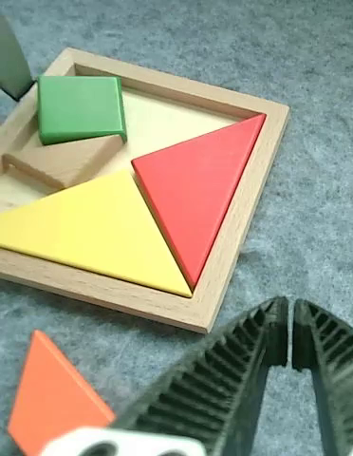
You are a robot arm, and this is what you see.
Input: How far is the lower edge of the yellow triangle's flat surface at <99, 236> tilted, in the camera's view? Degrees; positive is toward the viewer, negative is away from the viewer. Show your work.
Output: Normal (right, down, forward): (-0.15, -0.48, -0.86)
Result: 29
